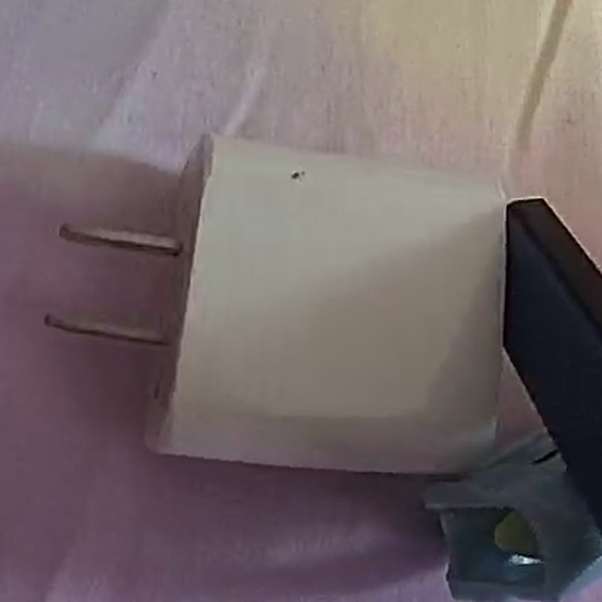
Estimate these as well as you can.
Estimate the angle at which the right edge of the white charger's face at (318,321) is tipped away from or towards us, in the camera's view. 17 degrees away from us
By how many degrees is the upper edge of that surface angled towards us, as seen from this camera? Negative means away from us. -5
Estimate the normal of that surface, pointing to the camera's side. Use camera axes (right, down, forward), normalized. [0.27, -0.11, -0.96]
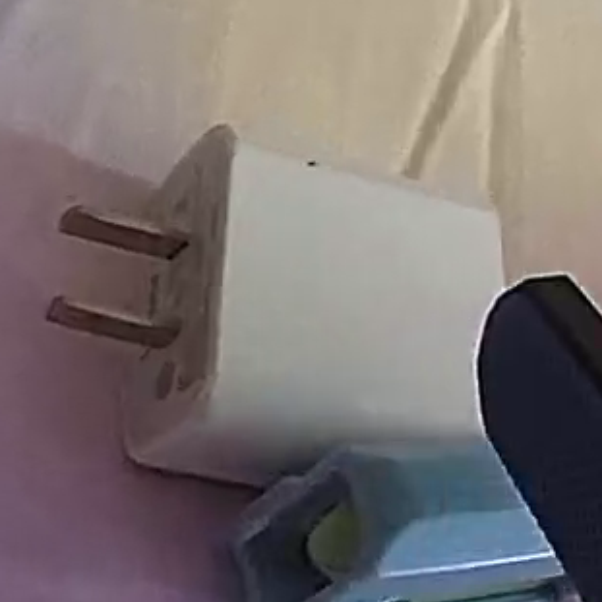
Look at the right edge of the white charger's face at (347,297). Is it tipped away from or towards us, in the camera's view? away from us
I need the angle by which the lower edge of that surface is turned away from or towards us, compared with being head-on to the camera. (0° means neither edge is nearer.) 24 degrees towards us
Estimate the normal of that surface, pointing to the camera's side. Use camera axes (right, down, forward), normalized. [0.48, -0.35, -0.80]
